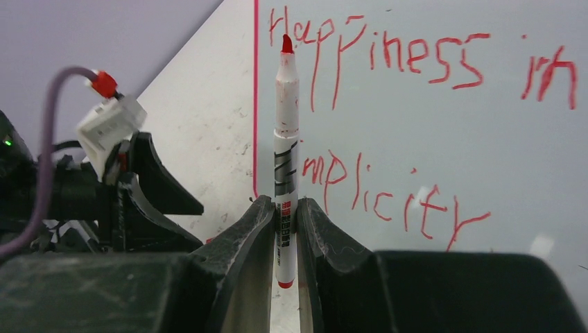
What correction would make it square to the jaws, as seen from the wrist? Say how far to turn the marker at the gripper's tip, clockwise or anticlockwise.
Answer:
Turn it 1° anticlockwise.
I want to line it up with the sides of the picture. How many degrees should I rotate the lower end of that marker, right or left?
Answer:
Turn it 1° right.
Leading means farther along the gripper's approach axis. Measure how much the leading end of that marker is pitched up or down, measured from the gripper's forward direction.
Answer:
66° up.
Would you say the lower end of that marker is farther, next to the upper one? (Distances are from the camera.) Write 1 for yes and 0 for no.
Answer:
1
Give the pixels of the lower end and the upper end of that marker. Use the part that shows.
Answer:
[284, 288] and [289, 35]
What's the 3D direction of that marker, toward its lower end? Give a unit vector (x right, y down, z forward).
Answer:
x=-0.03, y=0.90, z=0.44
